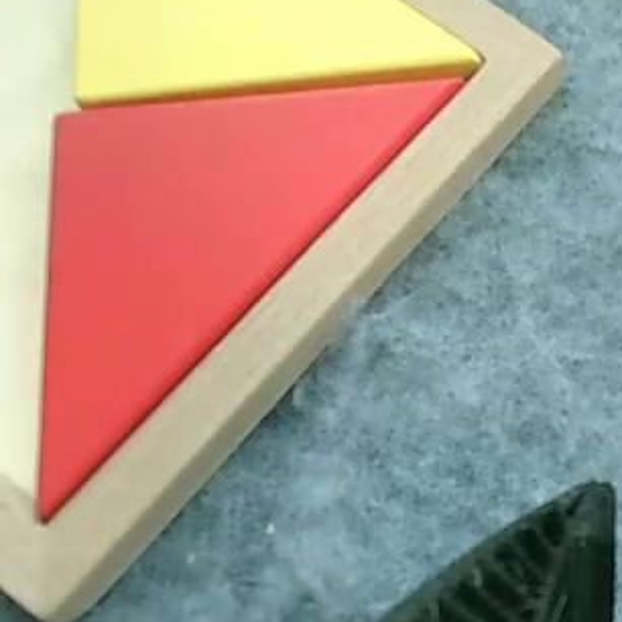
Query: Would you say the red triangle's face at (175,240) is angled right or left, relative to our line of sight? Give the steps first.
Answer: Normal (right, down, forward): x=-0.28, y=-0.32, z=-0.91
Result: Left.
